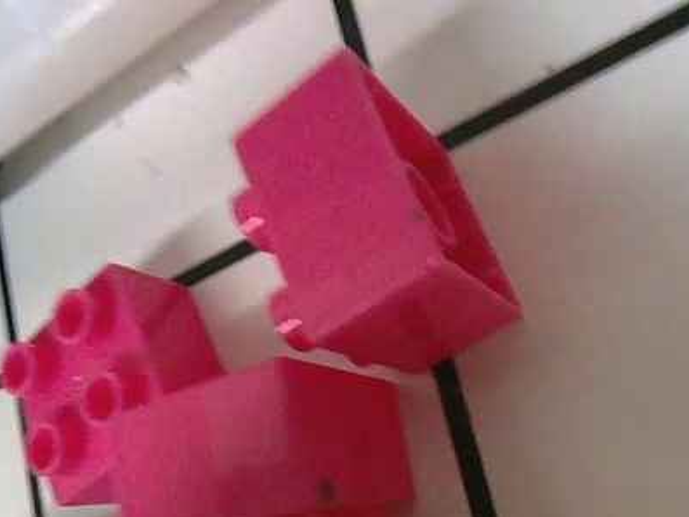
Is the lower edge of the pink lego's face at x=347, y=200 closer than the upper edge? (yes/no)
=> yes
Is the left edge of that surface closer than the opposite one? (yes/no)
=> no
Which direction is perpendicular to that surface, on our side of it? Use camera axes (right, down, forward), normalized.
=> [-0.53, -0.25, -0.81]
